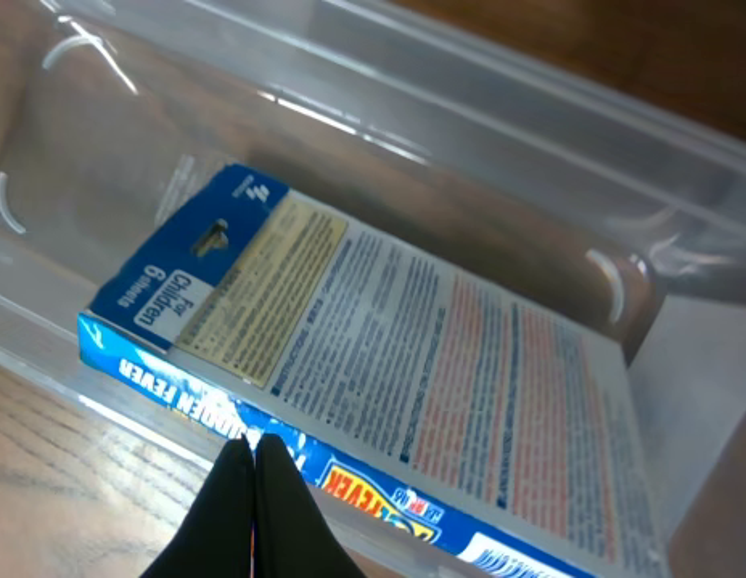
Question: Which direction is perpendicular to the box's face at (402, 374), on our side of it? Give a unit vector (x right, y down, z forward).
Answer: (0.38, -0.67, -0.64)

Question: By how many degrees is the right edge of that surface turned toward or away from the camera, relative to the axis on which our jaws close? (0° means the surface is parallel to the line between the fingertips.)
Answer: 13° away from the camera

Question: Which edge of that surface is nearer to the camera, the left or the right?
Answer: the left edge

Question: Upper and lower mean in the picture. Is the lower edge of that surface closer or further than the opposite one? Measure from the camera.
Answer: closer

